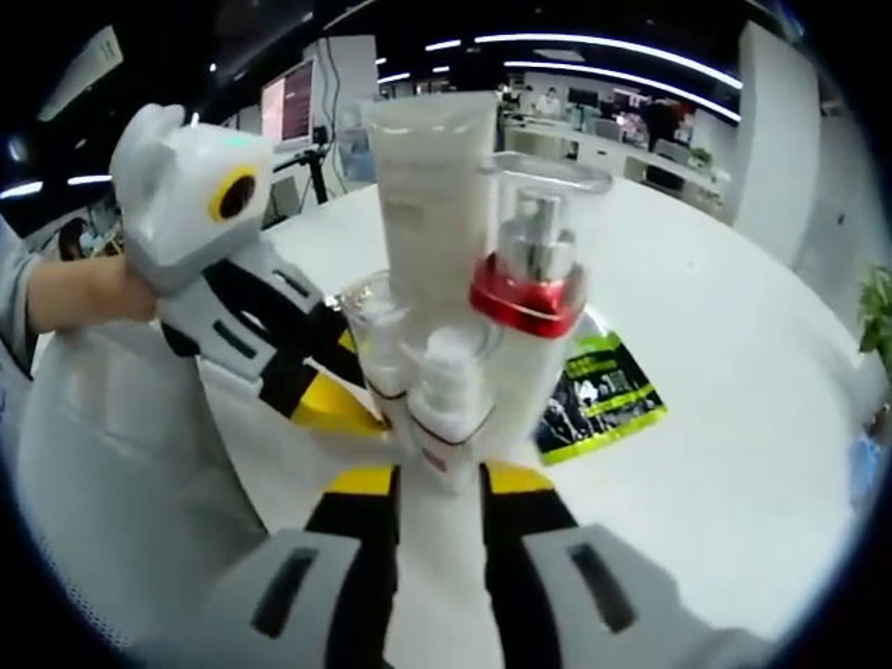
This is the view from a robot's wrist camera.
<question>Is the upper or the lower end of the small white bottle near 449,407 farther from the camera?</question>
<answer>Lower.</answer>
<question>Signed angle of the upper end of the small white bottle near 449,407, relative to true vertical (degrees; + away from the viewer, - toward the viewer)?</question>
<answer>9</answer>
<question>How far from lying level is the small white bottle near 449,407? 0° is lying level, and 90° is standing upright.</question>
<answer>80 degrees.</answer>
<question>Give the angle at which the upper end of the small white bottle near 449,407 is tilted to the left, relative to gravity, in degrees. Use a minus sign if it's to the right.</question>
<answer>-3</answer>
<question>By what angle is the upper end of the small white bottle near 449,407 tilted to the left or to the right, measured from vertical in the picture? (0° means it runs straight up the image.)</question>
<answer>Right by 1 degree.</answer>
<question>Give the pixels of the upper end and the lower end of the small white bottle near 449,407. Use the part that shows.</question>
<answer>450,322 and 447,492</answer>
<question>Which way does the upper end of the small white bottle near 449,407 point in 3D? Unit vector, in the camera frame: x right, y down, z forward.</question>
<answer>x=0.00, y=-0.82, z=-0.58</answer>
